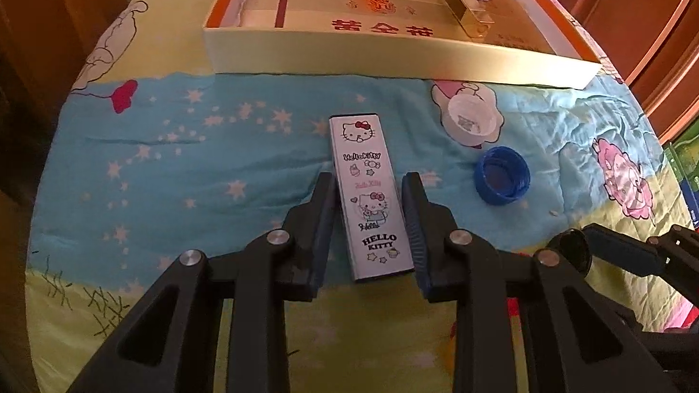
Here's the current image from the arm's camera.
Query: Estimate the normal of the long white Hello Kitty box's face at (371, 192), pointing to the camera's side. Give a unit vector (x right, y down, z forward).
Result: [0.08, -0.38, -0.92]
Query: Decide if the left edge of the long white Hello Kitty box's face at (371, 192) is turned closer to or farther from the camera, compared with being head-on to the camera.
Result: closer
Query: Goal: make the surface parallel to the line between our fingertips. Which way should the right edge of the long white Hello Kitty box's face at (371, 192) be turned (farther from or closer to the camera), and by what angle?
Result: turn it 7 degrees closer to the camera
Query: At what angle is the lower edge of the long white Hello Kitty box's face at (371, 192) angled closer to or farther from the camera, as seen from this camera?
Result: 23 degrees closer
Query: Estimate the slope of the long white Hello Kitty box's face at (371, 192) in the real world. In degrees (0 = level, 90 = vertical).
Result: 3 degrees
